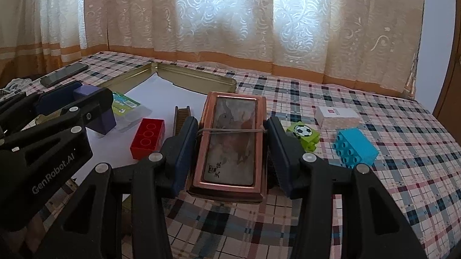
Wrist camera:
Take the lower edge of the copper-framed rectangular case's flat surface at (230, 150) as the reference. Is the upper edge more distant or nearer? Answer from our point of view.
more distant

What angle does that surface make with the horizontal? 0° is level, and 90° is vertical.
20 degrees

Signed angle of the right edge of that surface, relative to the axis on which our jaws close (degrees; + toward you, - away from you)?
-1

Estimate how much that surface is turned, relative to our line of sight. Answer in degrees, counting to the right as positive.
1

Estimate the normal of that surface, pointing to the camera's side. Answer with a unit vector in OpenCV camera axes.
x=0.02, y=-0.51, z=-0.86

